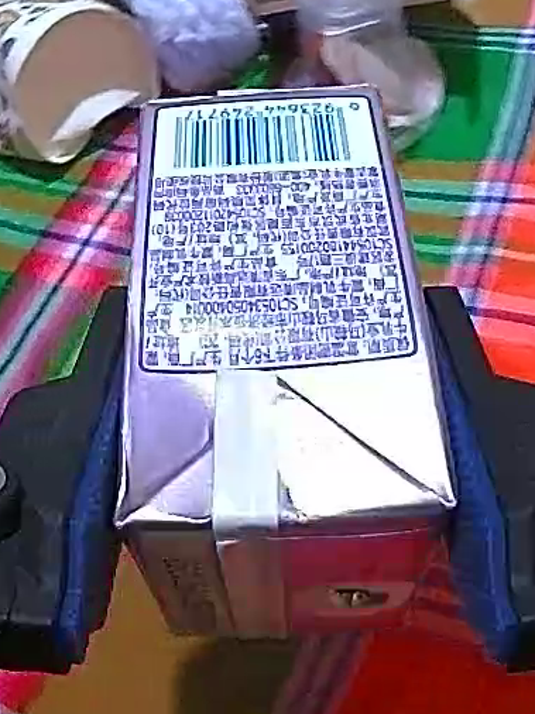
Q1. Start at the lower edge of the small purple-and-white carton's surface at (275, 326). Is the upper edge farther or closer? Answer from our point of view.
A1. Farther

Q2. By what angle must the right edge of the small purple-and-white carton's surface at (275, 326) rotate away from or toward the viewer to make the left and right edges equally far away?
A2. Turn it 3 degrees away from the viewer

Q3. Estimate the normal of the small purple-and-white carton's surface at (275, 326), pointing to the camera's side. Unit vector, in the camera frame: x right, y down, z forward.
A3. (-0.05, -0.53, -0.85)

